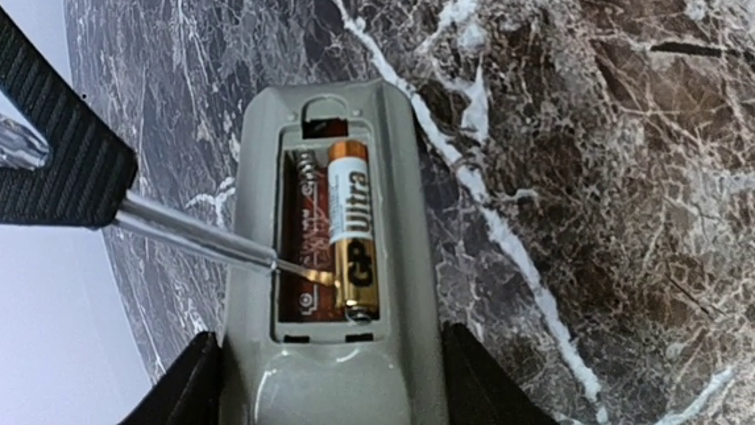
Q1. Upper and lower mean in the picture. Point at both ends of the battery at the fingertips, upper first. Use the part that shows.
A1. (346, 140) and (360, 321)

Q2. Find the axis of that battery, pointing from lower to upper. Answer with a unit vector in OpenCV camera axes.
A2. x=-0.10, y=-0.90, z=0.42

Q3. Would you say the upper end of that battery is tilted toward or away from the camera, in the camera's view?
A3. away

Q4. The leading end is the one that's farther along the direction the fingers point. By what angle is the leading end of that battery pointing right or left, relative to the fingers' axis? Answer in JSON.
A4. {"direction": "left", "degrees": 2}

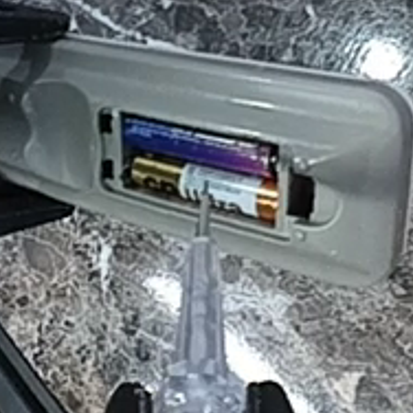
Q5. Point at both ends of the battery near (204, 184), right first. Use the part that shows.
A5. (279, 201) and (128, 167)

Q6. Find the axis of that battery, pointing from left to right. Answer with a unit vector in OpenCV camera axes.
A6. x=0.85, y=0.20, z=-0.48

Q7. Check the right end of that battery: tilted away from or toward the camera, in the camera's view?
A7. toward

